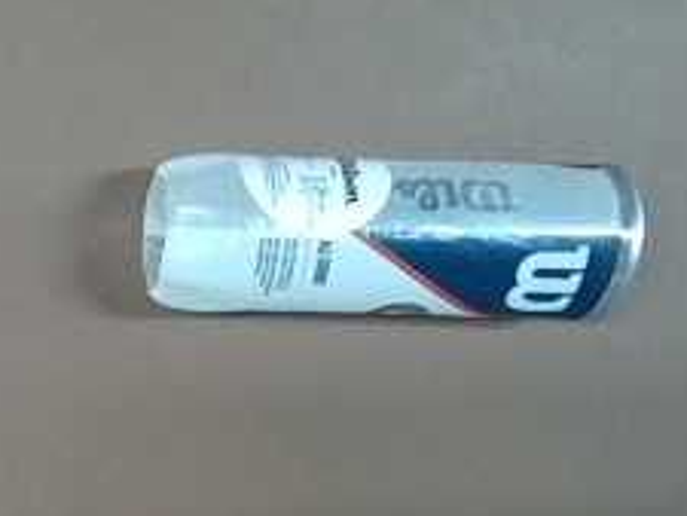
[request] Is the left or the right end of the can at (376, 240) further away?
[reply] the right end
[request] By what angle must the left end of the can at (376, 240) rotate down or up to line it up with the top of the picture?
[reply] 0°
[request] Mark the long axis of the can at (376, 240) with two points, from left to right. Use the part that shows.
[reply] (144, 238) and (642, 241)
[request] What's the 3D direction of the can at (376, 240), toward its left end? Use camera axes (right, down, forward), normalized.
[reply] x=-0.95, y=-0.03, z=-0.31
